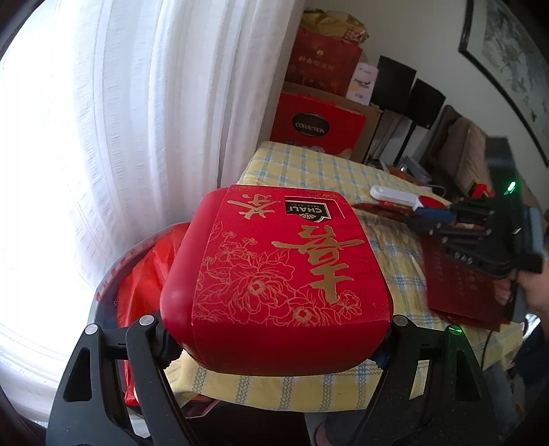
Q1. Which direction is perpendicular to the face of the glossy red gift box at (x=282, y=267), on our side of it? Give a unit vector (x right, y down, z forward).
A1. x=0.07, y=-0.72, z=-0.69

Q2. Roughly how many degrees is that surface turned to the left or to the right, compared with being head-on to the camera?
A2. 7 degrees right

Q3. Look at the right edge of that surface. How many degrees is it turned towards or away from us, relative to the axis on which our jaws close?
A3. 3 degrees away

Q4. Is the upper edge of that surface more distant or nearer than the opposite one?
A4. More distant

